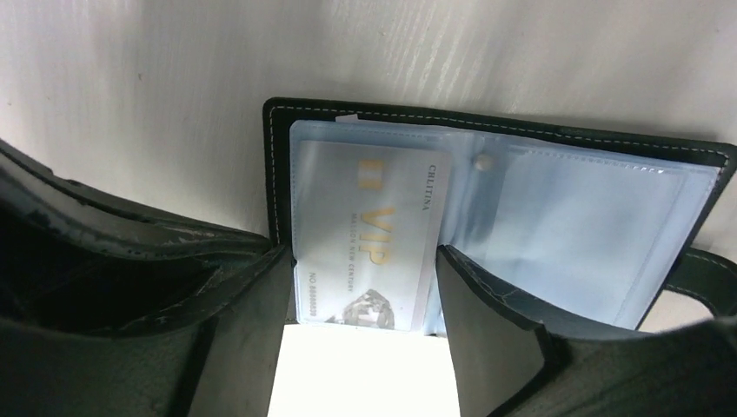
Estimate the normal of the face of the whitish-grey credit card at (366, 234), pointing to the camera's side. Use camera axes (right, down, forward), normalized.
[-0.07, 0.42, -0.91]
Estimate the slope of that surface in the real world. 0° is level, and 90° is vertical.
3 degrees
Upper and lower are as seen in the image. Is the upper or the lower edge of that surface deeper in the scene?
Lower
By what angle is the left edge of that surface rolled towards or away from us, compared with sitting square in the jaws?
Away by 4 degrees
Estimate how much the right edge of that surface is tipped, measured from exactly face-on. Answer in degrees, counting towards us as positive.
5
